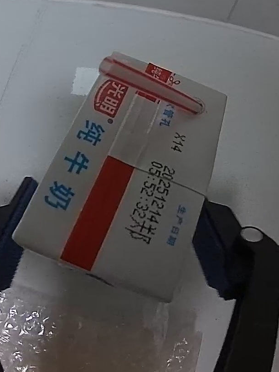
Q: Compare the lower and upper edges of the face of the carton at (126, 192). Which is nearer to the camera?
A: Lower.
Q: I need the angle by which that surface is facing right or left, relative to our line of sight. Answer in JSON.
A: {"direction": "right", "degrees": 8}
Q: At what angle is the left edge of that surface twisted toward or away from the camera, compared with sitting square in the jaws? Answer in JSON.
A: {"direction": "toward", "degrees": 4}
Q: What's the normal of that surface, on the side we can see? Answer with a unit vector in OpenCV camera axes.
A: (0.18, -0.28, -0.94)
